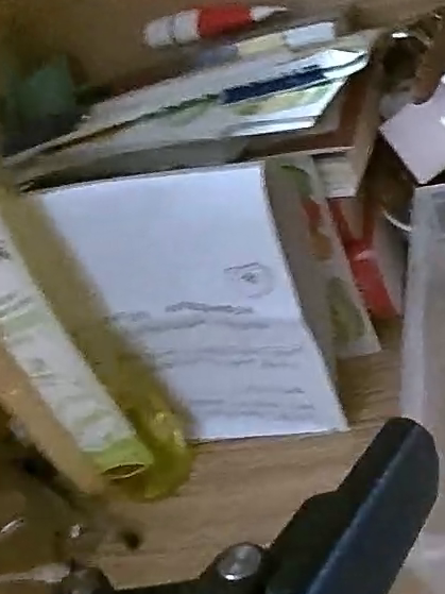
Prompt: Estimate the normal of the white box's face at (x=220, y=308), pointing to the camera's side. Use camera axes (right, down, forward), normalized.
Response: x=-0.33, y=0.68, z=-0.66

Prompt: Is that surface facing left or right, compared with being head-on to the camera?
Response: Left

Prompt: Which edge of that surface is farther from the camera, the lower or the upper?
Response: Lower

